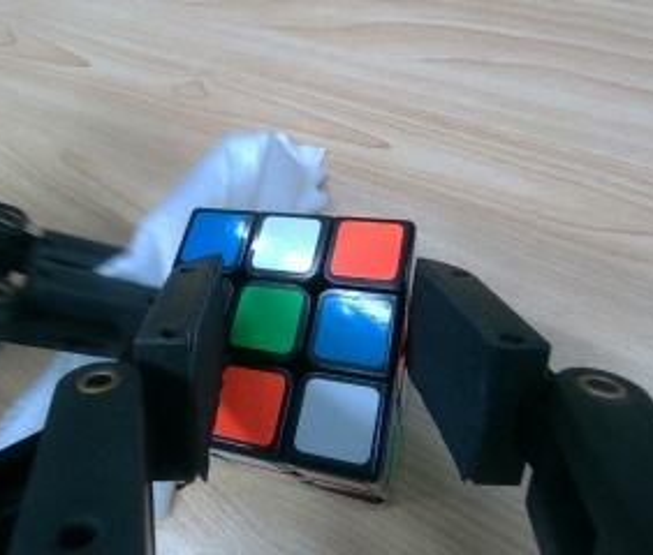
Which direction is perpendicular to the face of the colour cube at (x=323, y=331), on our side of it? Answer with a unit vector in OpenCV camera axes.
(-0.14, -0.37, -0.92)

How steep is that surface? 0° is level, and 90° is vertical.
6°

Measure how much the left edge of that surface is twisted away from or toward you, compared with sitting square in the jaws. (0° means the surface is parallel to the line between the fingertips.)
15° away from me

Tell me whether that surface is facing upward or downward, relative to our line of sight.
upward

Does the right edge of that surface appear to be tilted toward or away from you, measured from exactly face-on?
toward me

